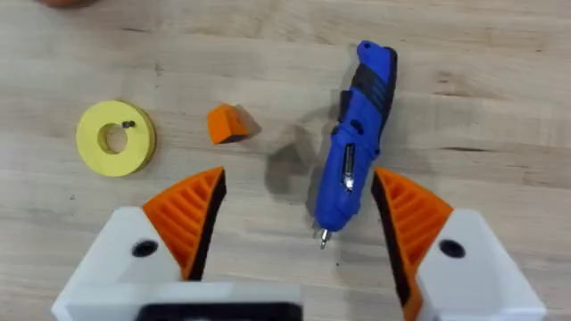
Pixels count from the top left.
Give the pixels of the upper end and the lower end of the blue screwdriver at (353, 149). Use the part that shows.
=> (386, 44) and (323, 248)
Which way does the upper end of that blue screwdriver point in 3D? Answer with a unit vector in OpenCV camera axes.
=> x=0.28, y=-0.96, z=-0.07
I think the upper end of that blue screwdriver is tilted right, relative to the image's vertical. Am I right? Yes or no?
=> Yes
